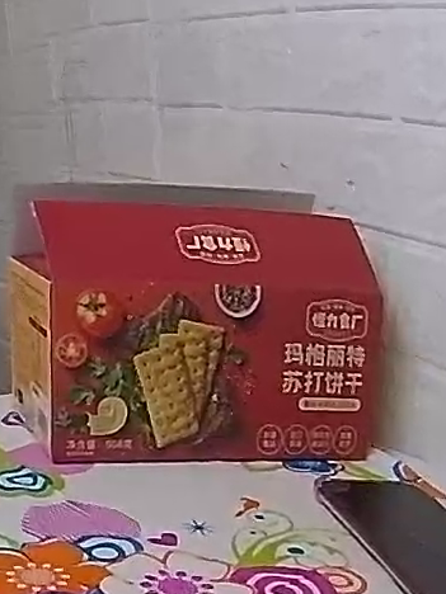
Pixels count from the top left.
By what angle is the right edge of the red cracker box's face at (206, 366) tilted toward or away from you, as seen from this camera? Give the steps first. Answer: Normal (right, down, forward): x=0.39, y=0.15, z=-0.91
Result: 22 degrees away
